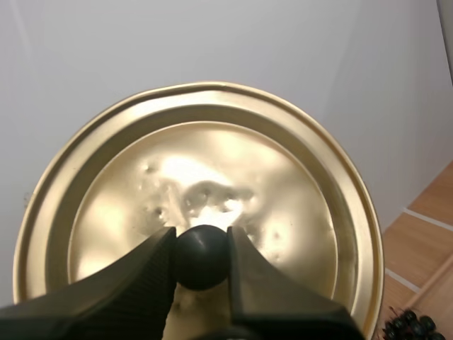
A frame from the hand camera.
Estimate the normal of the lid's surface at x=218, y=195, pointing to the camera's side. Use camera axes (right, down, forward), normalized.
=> x=0.02, y=-0.19, z=-0.98
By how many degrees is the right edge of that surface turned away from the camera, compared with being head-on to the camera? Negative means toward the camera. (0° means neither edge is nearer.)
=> 0
